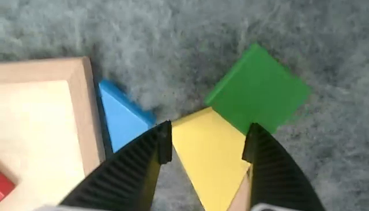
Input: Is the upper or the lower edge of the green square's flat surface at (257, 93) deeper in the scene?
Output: lower
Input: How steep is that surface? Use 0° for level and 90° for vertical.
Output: 1 deg
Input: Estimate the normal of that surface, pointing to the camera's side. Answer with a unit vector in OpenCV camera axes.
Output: [-0.06, 0.33, -0.94]
